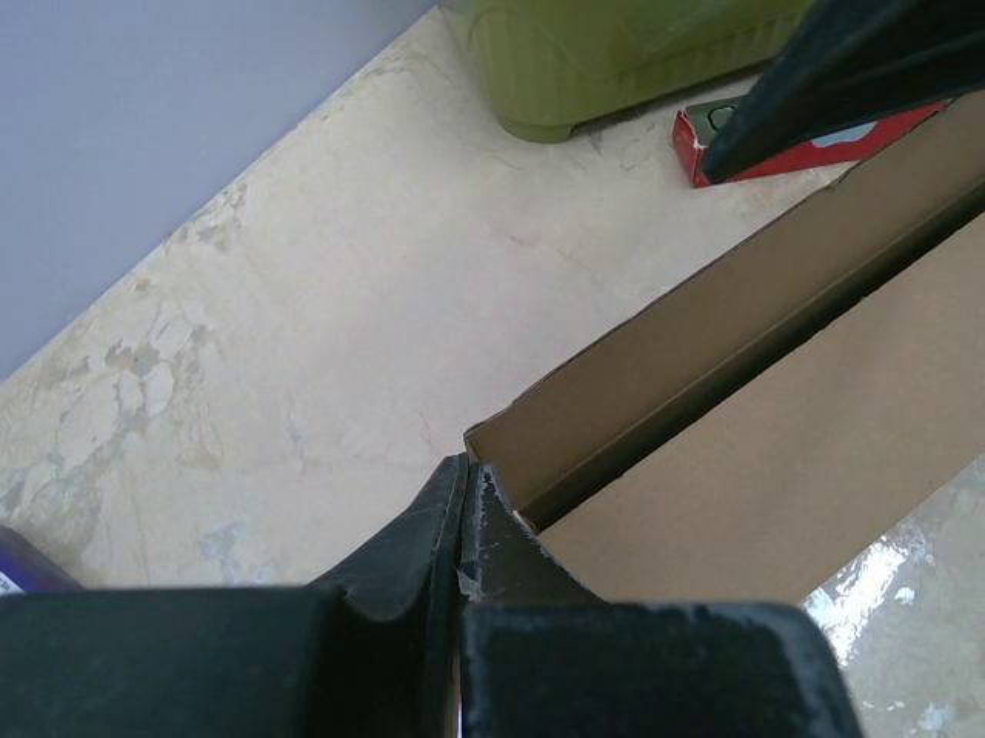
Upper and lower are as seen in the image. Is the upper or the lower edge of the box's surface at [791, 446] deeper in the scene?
upper
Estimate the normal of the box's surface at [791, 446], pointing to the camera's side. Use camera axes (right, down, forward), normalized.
(-0.03, -0.26, -0.96)
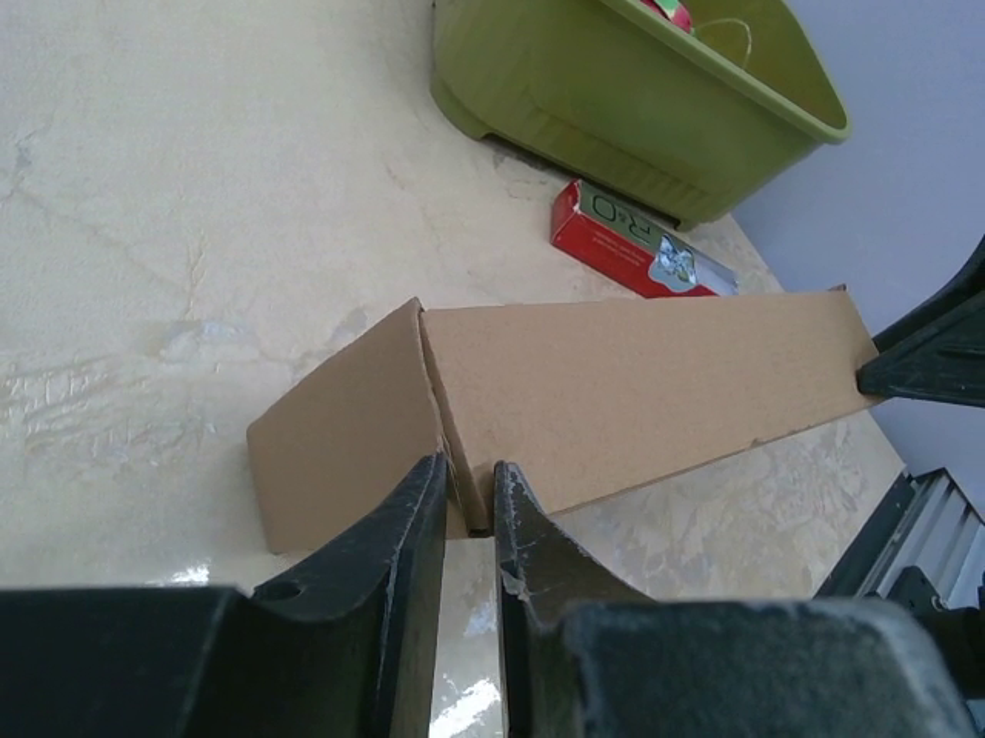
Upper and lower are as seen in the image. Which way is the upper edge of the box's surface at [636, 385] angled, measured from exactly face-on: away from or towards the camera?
away
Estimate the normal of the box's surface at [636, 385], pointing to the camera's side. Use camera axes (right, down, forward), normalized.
(0.52, -0.37, -0.77)
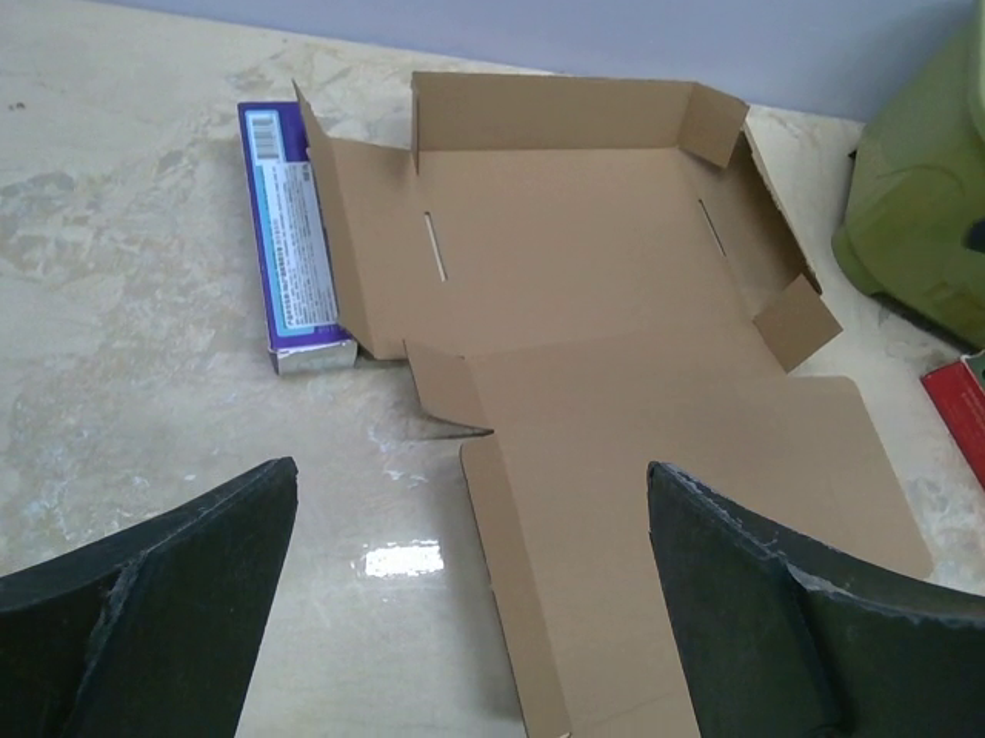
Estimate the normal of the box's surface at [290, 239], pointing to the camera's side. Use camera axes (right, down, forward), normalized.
(0.24, -0.37, -0.90)
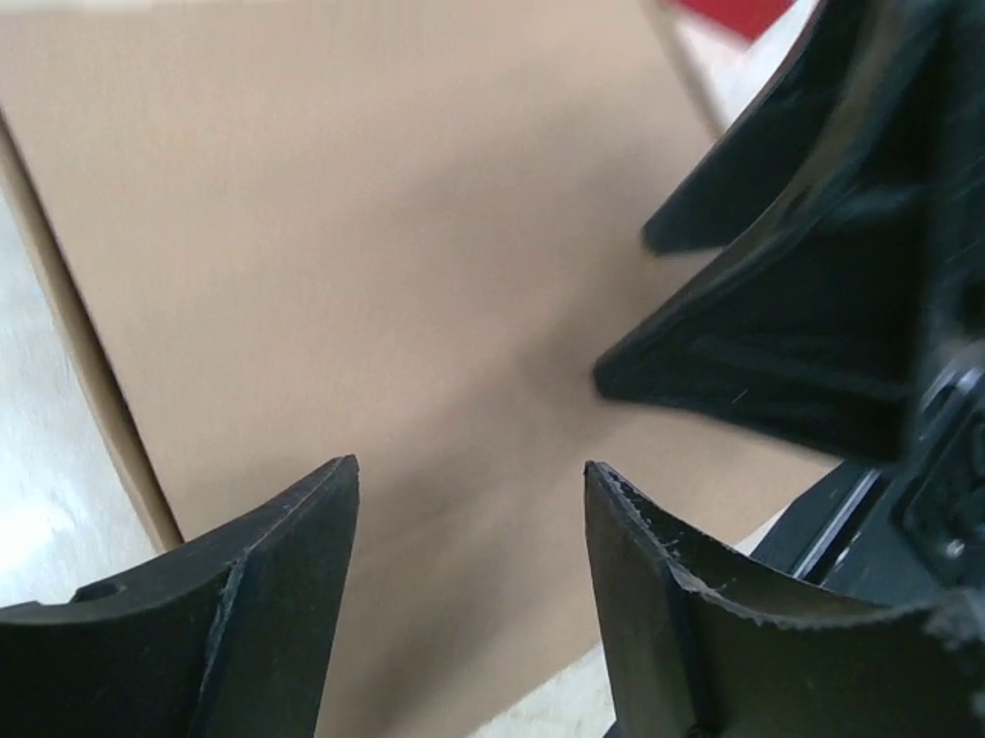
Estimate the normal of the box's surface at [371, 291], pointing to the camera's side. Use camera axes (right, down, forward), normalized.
(0.37, -0.24, -0.90)
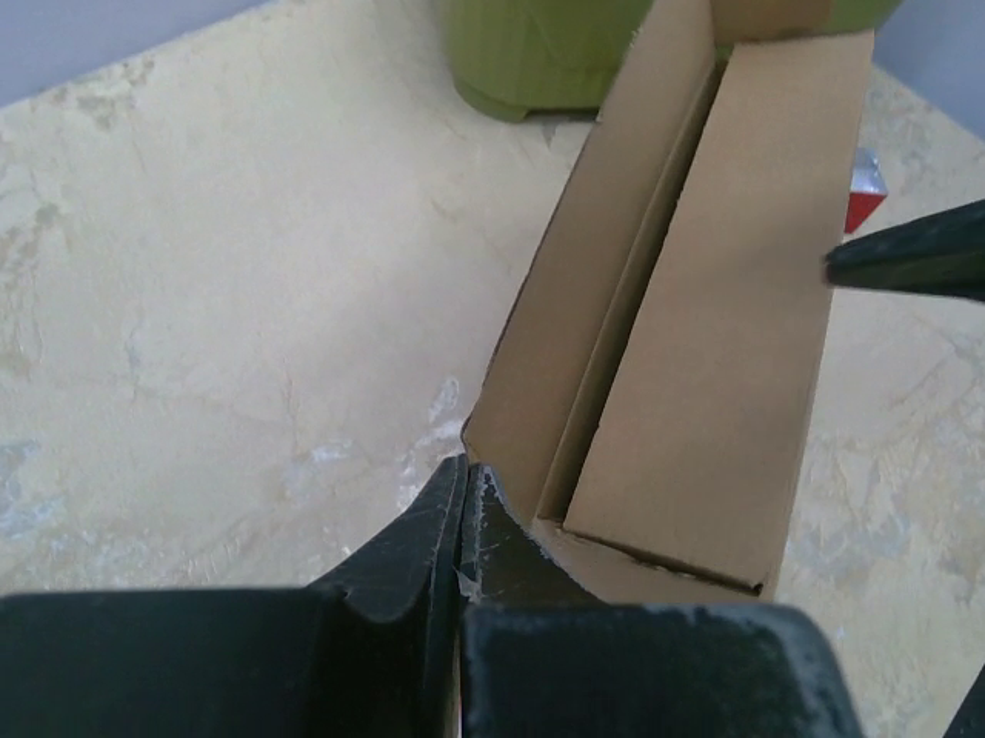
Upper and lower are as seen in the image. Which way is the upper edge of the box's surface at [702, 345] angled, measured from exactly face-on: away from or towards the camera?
away
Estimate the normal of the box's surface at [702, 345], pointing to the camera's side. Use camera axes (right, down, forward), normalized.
(-0.35, -0.52, -0.78)
